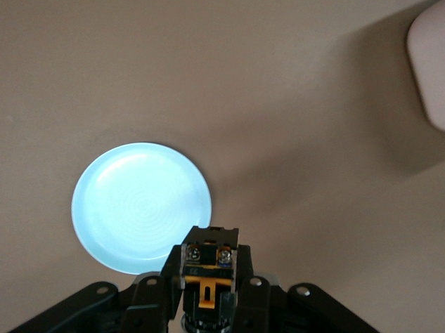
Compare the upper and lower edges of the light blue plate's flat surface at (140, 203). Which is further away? The lower edge.
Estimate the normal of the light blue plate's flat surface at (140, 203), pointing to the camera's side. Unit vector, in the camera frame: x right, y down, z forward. x=0.17, y=0.10, z=-0.98
